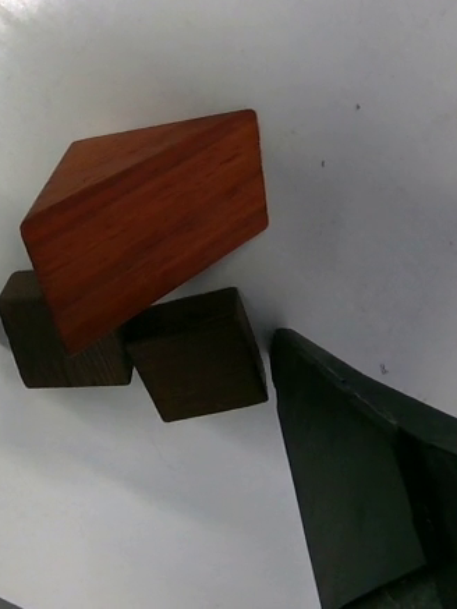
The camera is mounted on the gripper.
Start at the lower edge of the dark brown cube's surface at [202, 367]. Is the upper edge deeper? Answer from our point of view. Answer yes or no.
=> no
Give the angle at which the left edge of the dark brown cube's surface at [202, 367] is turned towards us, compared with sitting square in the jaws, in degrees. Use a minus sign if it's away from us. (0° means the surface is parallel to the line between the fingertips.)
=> -5
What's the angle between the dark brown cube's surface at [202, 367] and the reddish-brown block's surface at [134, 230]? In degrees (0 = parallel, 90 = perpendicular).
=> 48°
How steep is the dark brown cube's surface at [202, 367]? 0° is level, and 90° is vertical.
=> 3°
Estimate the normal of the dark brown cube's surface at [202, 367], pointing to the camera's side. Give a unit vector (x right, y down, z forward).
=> x=0.02, y=0.63, z=-0.78
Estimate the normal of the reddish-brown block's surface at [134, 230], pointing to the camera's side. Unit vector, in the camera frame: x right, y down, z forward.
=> x=0.72, y=0.26, z=-0.64
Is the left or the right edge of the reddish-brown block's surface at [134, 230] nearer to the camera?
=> left
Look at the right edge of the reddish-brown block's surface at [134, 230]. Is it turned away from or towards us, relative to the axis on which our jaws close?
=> away
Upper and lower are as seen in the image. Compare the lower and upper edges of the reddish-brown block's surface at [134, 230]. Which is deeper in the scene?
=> lower
